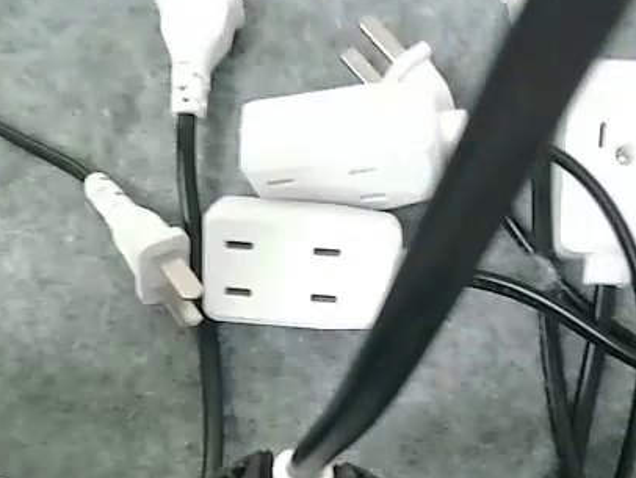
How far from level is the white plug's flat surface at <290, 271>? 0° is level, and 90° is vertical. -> 20°
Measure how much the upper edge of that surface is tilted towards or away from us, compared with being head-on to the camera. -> 5° towards
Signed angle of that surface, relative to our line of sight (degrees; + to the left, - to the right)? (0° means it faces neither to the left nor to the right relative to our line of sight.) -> 11
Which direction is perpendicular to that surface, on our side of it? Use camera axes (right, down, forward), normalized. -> (-0.15, 0.04, -0.99)
